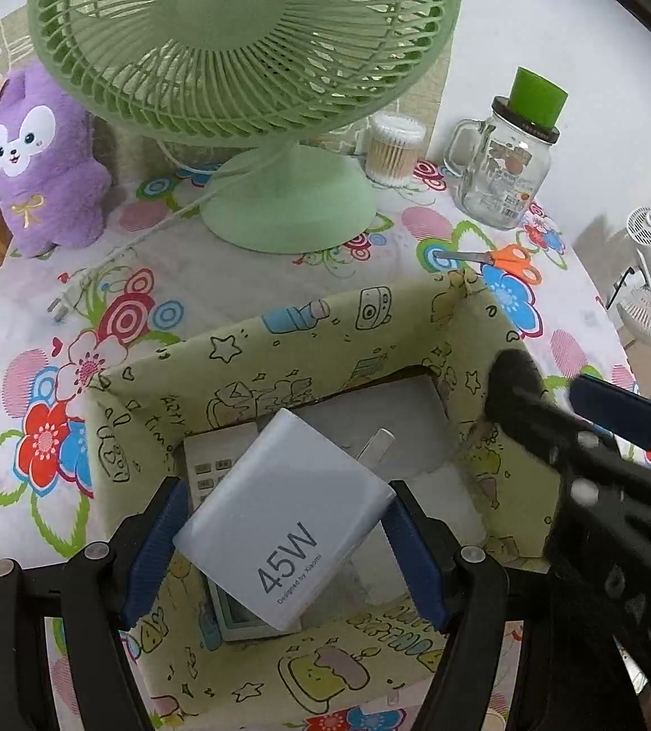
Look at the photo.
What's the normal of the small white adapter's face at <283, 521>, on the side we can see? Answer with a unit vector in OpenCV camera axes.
(0.08, -0.42, -0.91)
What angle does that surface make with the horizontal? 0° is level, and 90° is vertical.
1 degree
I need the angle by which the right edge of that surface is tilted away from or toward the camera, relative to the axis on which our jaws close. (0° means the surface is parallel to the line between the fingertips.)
toward by 3 degrees
